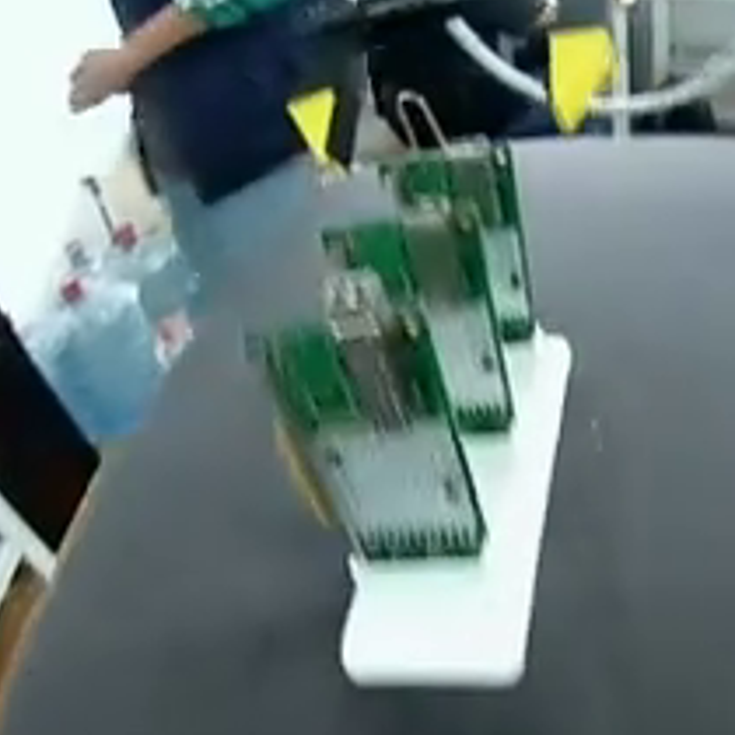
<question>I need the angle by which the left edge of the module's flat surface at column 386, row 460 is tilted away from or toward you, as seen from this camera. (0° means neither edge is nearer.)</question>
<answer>14 degrees away from me.</answer>
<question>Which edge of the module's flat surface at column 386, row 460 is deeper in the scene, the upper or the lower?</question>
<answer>The lower edge.</answer>
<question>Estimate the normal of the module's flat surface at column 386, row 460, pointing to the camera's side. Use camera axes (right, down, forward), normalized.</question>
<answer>x=-0.20, y=0.61, z=-0.77</answer>
